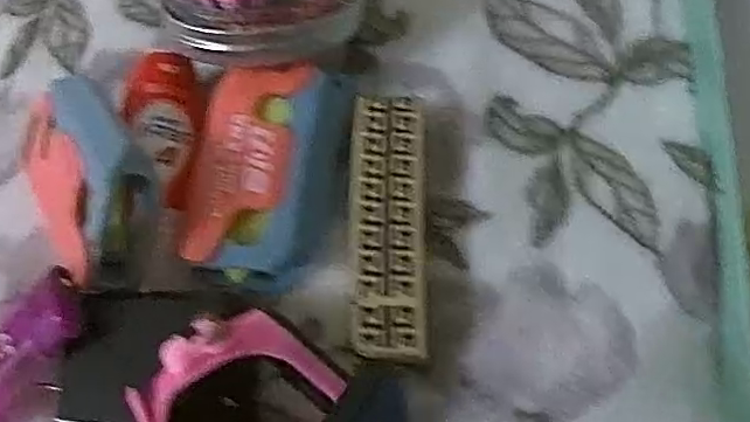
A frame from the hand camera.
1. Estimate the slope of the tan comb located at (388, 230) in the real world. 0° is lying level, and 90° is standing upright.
0 deg.
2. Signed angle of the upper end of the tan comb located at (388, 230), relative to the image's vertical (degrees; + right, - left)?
2
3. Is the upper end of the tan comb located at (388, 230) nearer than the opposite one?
No.
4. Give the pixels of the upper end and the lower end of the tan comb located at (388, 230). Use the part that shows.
(395, 95) and (386, 365)
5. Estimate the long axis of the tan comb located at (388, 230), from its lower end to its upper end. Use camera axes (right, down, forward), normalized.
(0.05, -0.91, 0.41)
